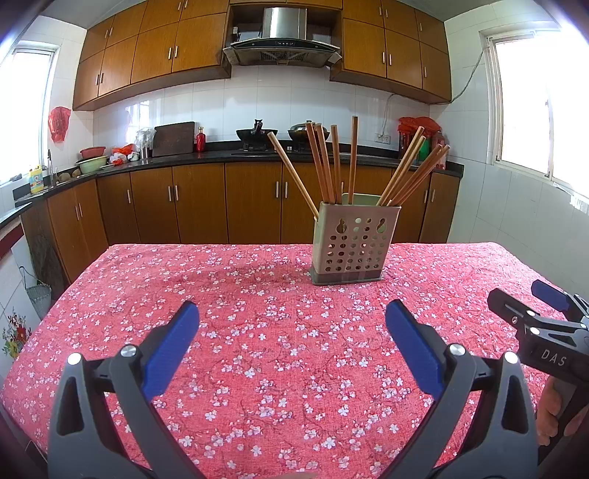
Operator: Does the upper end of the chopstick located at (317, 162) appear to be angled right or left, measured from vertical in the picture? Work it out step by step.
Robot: Ends: upper (308, 122); lower (326, 203)
Result: left
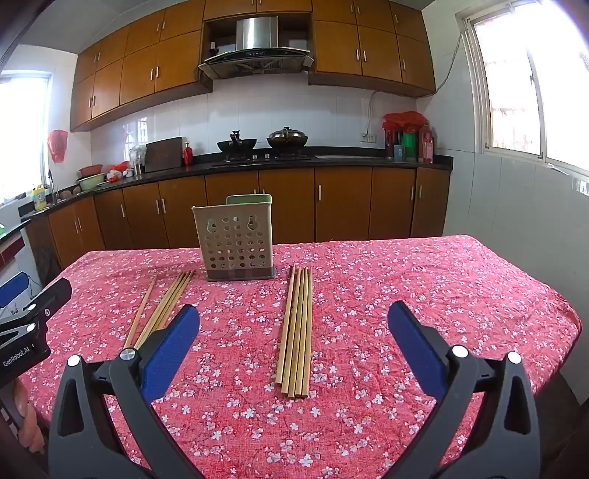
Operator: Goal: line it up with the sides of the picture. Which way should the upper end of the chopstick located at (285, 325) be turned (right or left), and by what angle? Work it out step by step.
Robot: Ends: upper (293, 266); lower (278, 384)
Result: turn it 7 deg left
